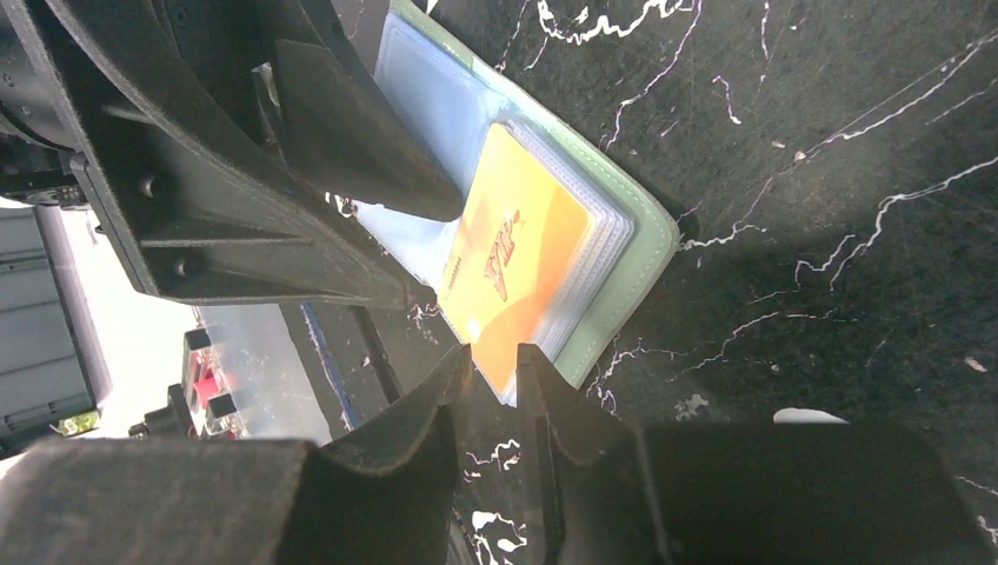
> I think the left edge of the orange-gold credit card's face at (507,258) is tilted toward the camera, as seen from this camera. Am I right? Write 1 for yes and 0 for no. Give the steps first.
Normal (right, down, forward): [-0.79, 0.17, -0.58]
Result: 0
